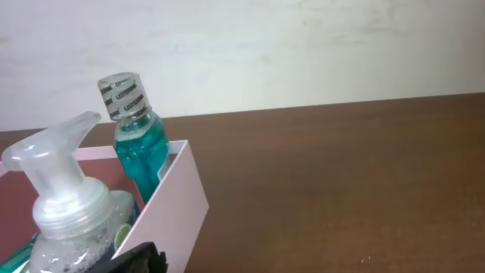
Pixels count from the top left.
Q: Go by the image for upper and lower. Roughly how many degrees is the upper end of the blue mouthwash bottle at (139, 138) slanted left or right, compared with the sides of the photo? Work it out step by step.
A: Ends: upper (120, 73); lower (157, 199)
Result: left by 16°
